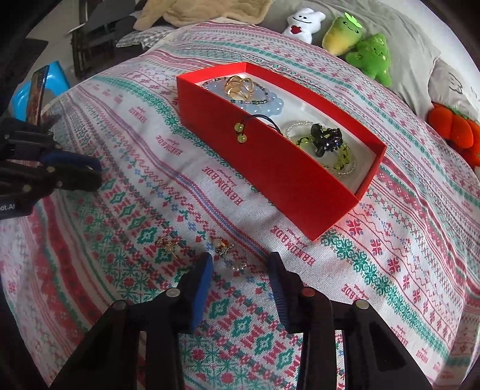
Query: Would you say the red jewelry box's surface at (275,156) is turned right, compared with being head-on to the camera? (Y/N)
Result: N
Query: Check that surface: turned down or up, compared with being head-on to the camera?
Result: down
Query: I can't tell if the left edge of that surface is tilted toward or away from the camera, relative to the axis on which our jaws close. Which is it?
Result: away
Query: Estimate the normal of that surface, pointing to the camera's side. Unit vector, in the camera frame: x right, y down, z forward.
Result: (-0.72, 0.51, -0.47)
